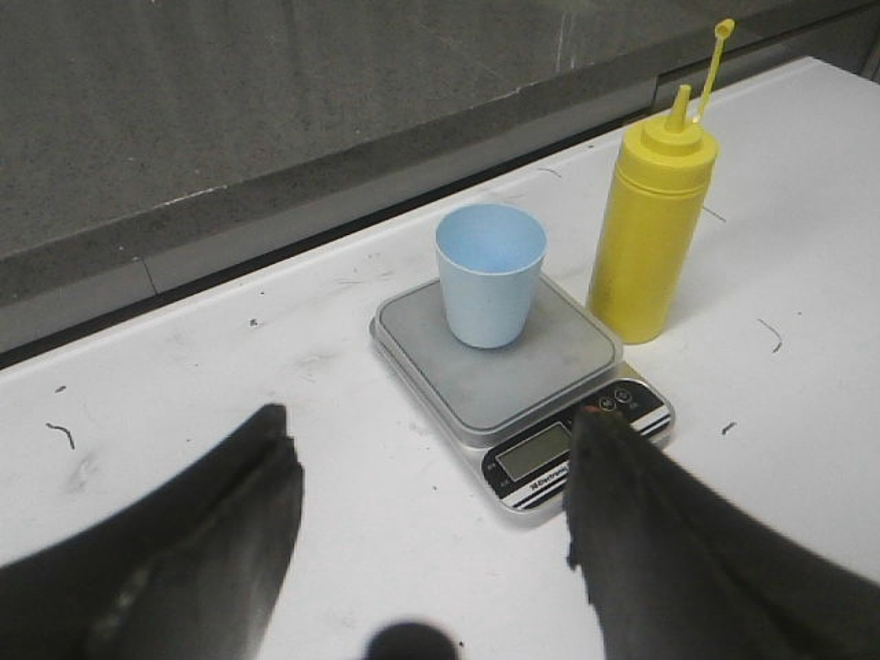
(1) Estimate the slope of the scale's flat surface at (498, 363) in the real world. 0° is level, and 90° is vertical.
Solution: 1°.
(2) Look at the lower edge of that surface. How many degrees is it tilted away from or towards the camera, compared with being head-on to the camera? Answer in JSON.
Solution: {"direction": "towards", "degrees": 41}
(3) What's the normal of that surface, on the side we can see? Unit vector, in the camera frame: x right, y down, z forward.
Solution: (0.00, -0.69, -0.73)
